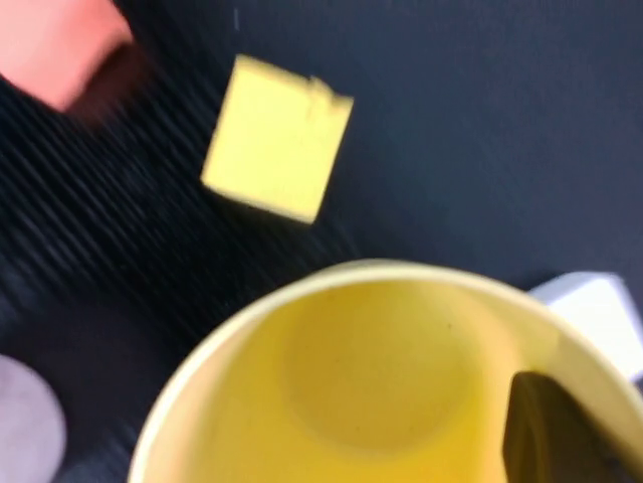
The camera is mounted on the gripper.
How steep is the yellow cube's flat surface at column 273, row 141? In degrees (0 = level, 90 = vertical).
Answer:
1°
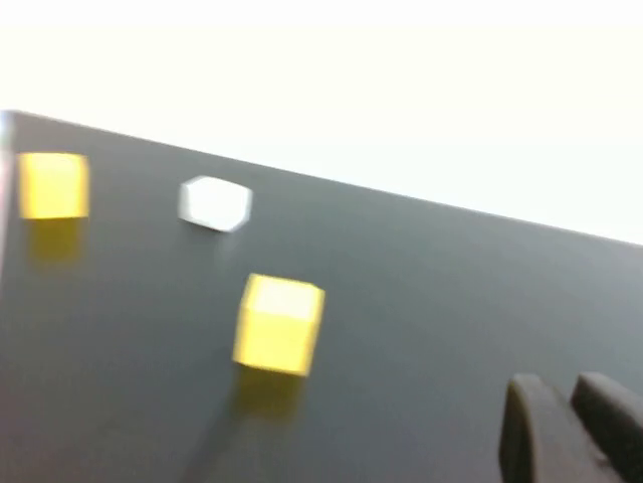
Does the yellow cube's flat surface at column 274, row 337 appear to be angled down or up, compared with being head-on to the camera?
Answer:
Down
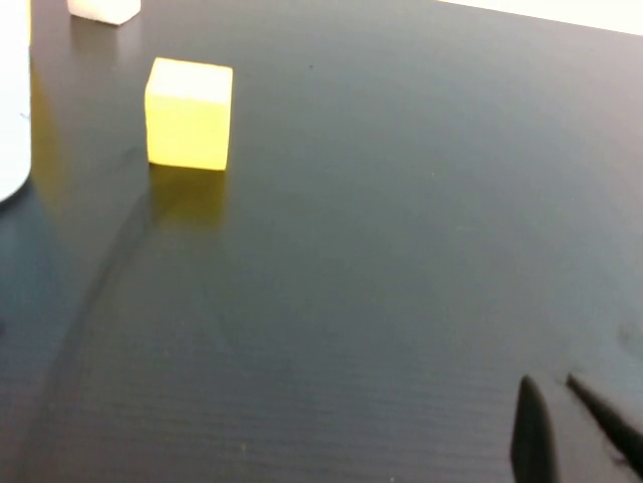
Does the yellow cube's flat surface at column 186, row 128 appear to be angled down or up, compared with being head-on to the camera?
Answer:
Down
